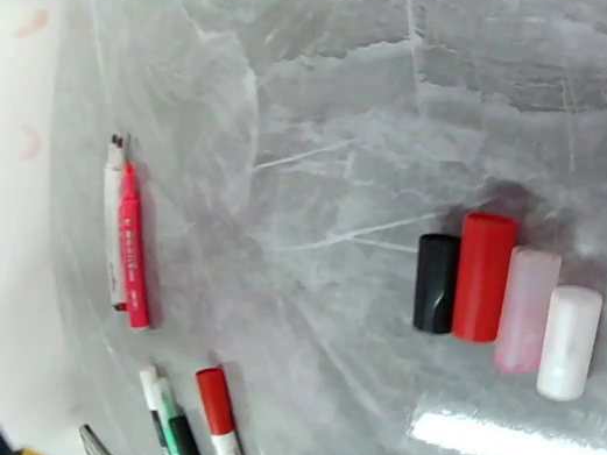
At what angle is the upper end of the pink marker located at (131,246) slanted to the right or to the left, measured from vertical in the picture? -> 4 degrees to the left
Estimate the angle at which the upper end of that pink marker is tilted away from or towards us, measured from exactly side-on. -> 5 degrees towards us
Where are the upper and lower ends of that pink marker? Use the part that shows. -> (129,163) and (140,329)
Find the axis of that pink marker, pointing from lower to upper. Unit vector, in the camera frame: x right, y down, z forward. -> [-0.03, -1.00, -0.07]
